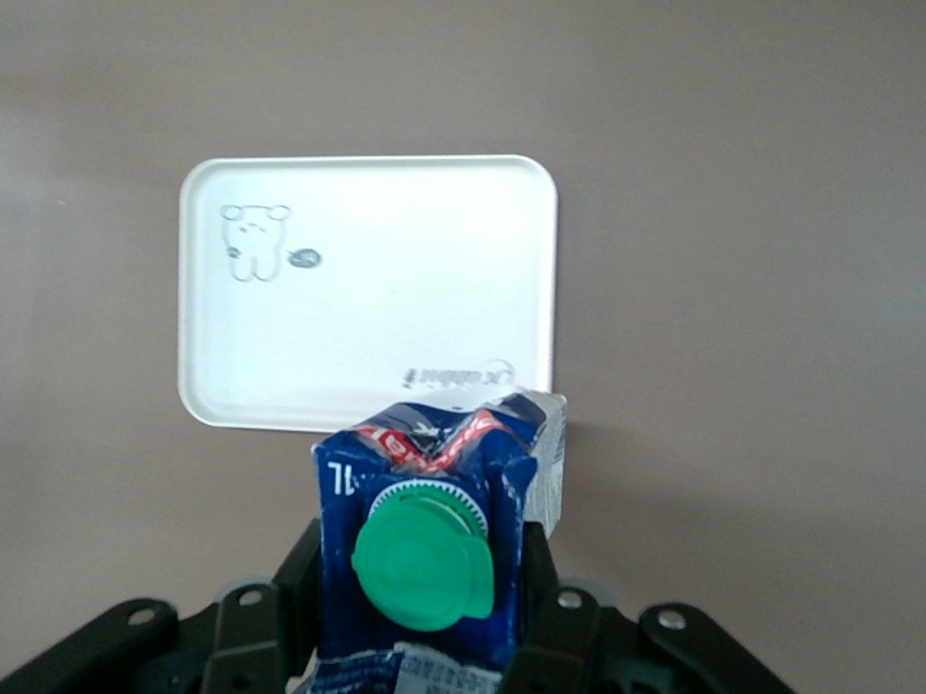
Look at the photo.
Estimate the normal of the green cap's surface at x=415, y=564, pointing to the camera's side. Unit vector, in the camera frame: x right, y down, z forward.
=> (-0.18, 0.14, -0.97)
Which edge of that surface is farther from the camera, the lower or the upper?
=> the lower edge
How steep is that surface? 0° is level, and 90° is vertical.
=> 8°
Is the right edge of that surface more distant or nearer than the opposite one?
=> nearer
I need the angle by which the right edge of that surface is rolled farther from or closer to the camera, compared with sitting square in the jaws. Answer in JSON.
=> {"direction": "closer", "degrees": 11}
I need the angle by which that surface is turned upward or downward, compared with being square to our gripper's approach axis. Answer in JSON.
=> {"direction": "down", "degrees": 2}
